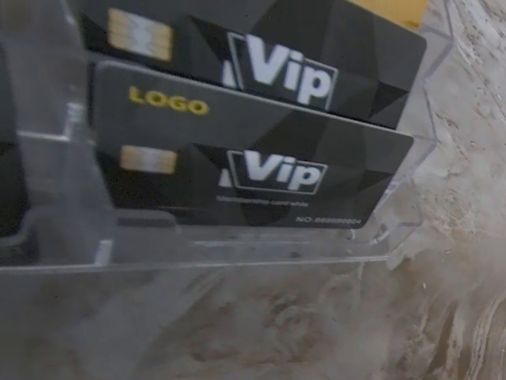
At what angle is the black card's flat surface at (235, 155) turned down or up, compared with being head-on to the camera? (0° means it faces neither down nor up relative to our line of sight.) Down by 48°.
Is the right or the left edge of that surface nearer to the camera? The left edge.
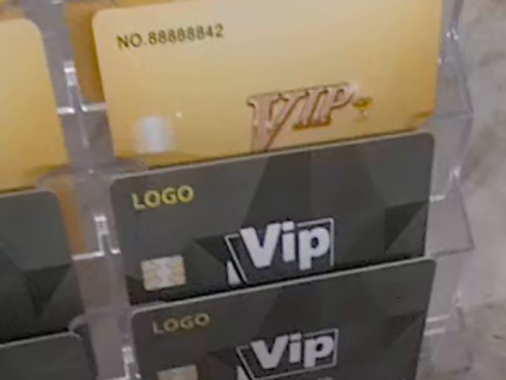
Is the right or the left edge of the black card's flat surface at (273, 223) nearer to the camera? The left edge.
